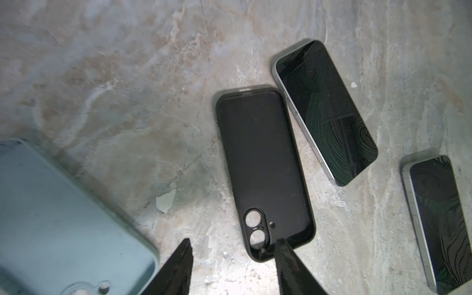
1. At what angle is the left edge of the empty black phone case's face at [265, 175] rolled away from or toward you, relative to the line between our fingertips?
11° toward me
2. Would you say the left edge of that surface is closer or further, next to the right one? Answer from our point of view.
closer
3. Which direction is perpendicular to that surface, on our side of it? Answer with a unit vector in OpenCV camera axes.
(0.22, -0.13, -0.97)
